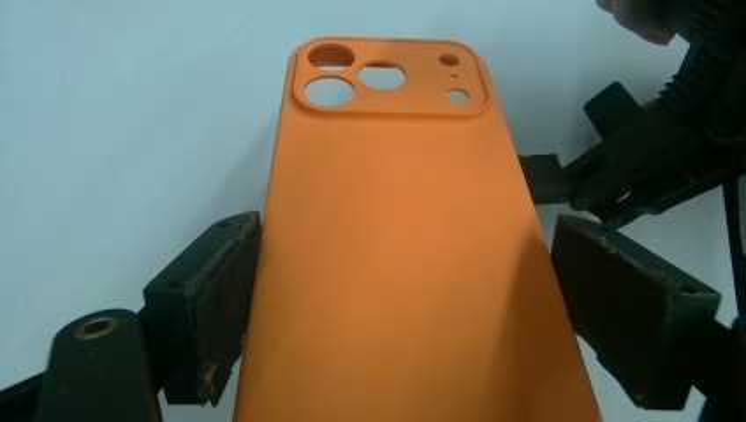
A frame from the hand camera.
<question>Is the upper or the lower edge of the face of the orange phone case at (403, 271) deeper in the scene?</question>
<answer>The upper edge</answer>
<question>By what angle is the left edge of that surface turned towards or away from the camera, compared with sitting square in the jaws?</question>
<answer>Towards the camera by 4°</answer>
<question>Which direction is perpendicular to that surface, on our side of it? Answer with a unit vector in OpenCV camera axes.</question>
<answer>(0.07, -0.54, -0.84)</answer>
